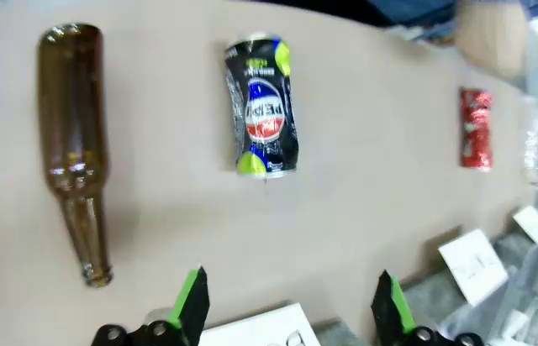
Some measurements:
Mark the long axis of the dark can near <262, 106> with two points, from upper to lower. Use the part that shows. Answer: <254, 34> and <270, 177>
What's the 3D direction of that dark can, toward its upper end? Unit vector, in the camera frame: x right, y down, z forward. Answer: (-0.11, -0.99, -0.12)
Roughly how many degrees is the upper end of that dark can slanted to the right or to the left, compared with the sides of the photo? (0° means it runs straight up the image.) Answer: 6° left
